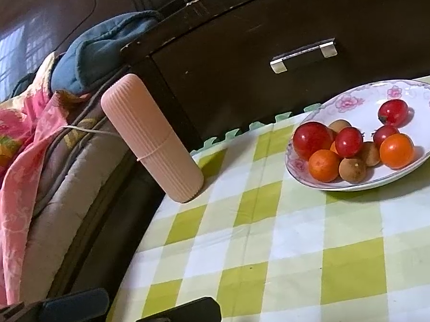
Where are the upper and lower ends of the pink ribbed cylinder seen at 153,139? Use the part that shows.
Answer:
117,80 and 192,198
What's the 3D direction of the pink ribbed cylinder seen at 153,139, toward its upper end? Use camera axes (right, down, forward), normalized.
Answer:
[-0.48, -0.76, -0.44]
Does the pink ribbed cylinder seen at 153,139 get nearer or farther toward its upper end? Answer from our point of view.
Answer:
Nearer
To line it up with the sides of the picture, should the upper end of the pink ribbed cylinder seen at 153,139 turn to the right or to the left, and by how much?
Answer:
Turn it right by 33°
